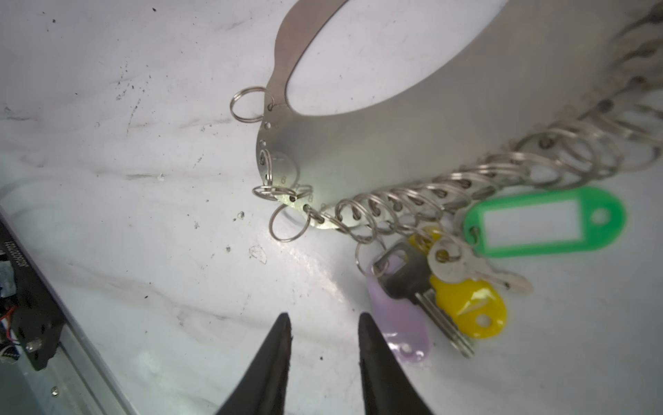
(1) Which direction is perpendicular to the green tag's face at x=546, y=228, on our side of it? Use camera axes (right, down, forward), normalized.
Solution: [-0.33, 0.08, -0.94]
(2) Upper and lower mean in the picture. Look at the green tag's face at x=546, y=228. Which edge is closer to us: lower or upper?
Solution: upper
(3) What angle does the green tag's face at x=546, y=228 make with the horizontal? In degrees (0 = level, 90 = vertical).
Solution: 0 deg
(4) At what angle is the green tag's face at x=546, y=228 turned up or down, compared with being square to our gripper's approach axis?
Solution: up by 24 deg
